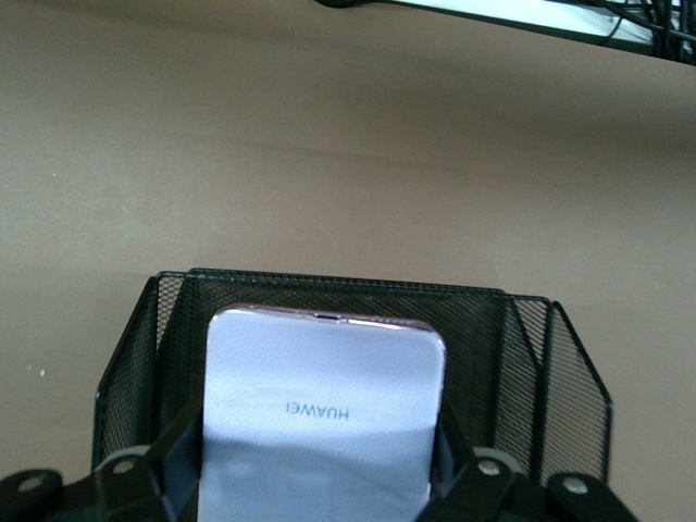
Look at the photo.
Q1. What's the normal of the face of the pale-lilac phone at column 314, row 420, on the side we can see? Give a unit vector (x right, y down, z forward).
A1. x=-0.05, y=0.03, z=-1.00

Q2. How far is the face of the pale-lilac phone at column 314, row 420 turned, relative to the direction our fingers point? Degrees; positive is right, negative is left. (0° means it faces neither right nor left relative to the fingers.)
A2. -3

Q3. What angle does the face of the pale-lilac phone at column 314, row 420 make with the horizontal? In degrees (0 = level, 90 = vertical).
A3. 10°

